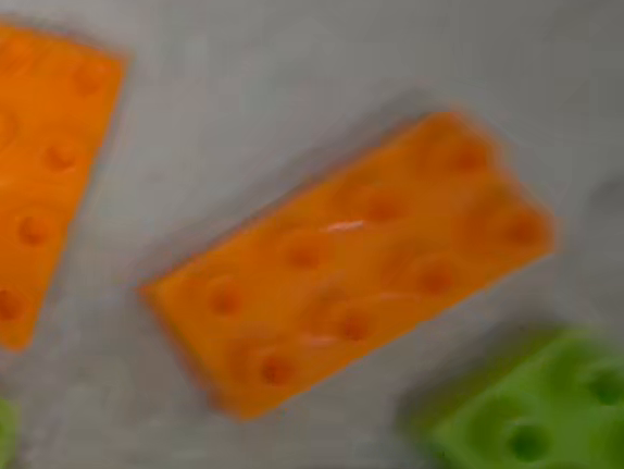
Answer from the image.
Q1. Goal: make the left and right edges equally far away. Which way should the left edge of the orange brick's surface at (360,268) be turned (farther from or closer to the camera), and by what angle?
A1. Turn it farther from the camera by 31 deg.

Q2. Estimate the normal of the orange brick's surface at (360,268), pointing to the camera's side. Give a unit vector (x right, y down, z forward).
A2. (0.48, -0.14, -0.86)

